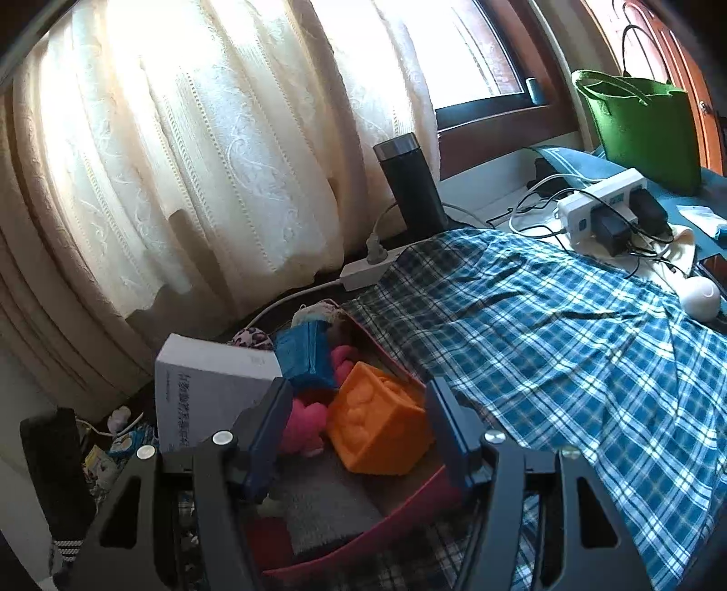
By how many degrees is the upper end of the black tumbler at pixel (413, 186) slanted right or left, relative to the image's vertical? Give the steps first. Ends: upper (393, 138); lower (431, 236)
Result: 21° left.
